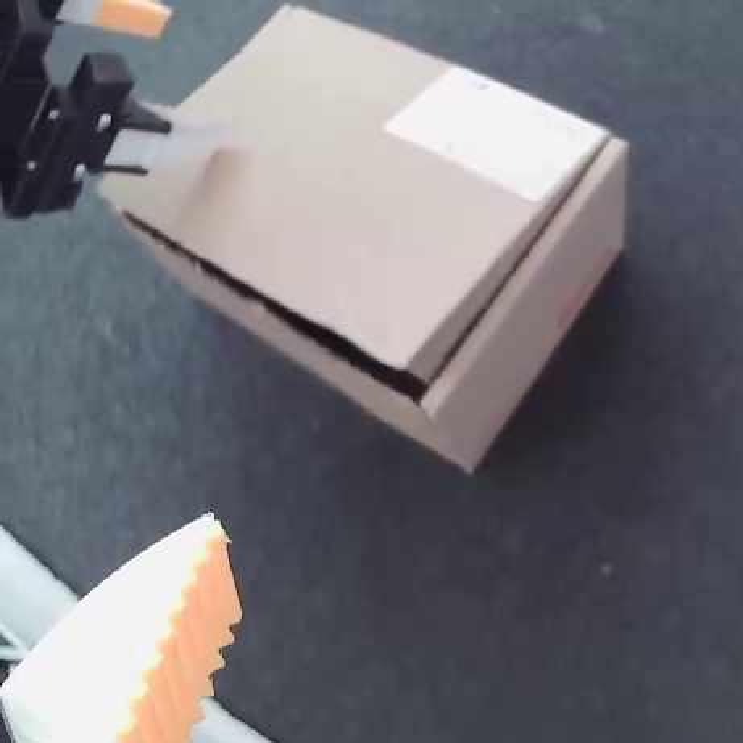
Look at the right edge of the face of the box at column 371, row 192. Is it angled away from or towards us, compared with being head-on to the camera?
towards
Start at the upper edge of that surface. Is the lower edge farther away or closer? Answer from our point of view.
closer
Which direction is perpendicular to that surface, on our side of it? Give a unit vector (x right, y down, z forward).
[-0.26, -0.34, -0.90]
